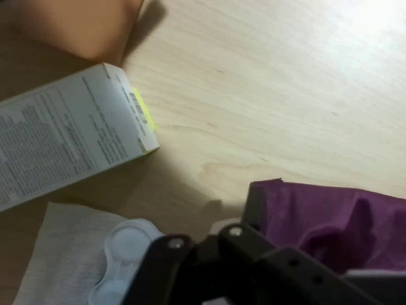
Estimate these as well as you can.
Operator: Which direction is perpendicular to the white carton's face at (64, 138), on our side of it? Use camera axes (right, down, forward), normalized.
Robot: [-0.13, 0.11, -0.98]
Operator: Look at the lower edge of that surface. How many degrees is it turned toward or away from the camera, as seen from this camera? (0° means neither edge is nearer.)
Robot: 5° away from the camera
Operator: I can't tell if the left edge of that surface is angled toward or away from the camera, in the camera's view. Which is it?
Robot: away from the camera
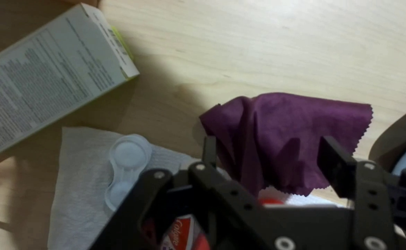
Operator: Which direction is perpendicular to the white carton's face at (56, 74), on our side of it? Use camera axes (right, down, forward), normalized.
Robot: [-0.03, 0.28, -0.96]
